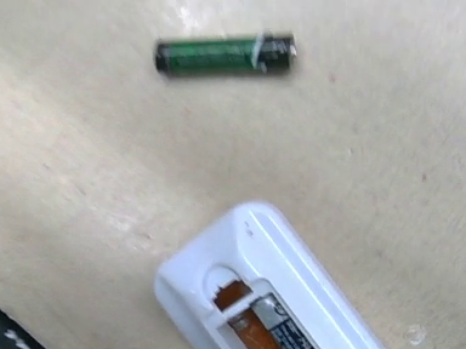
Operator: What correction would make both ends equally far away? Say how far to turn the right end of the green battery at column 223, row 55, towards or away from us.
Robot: turn it 15 degrees away from us
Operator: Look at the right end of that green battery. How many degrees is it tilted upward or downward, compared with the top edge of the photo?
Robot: 4 degrees upward
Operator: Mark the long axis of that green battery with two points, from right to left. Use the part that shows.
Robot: column 295, row 51 and column 154, row 60
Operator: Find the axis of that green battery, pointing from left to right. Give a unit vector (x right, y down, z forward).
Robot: [0.97, 0.04, -0.24]
